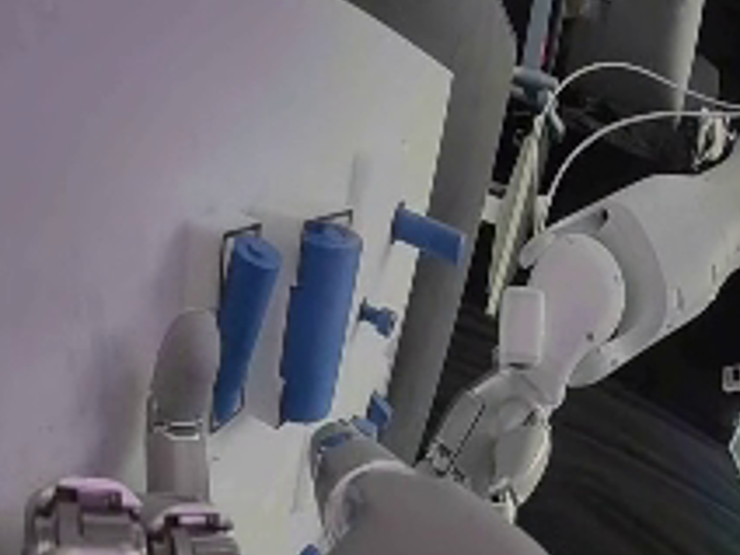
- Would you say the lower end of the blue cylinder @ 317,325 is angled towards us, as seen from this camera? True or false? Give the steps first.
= Ends: lower 297,425; upper 336,224
Axis, upper to lower (right, down, forward): [-0.26, 0.92, 0.28]
Result: False
